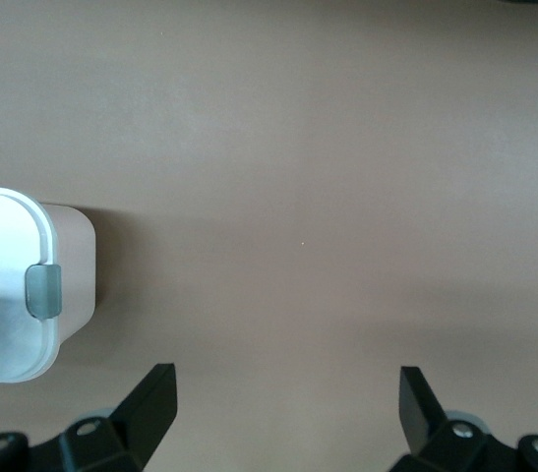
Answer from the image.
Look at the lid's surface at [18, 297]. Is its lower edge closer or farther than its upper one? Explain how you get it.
Normal (right, down, forward): [-0.03, 0.09, -1.00]
Result: farther

